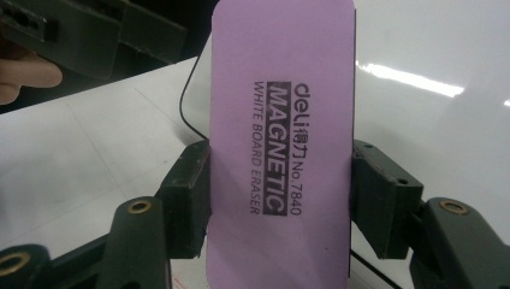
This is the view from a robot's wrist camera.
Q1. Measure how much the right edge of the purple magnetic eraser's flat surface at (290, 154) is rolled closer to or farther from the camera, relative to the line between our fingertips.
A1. closer by 6 degrees

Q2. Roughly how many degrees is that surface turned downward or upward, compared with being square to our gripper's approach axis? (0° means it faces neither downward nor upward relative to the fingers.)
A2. up by 13 degrees

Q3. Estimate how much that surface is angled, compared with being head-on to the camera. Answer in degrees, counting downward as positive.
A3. 7

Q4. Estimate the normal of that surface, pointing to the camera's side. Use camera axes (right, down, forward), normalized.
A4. (-0.10, 0.08, -0.99)

